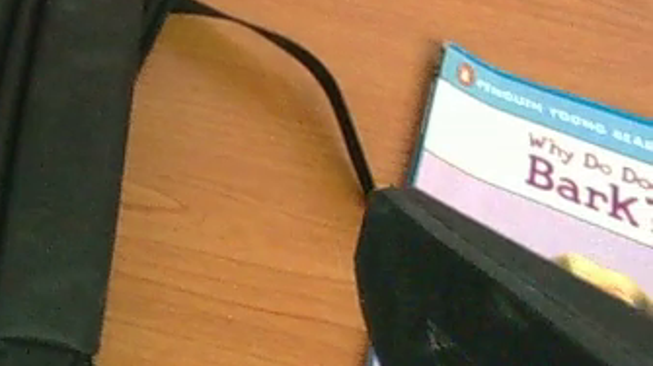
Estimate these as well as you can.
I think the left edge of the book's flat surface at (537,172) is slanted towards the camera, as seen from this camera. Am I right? yes
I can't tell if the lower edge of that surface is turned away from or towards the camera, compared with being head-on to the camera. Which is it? towards the camera
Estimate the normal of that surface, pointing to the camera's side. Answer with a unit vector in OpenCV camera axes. [0.30, -0.36, -0.88]
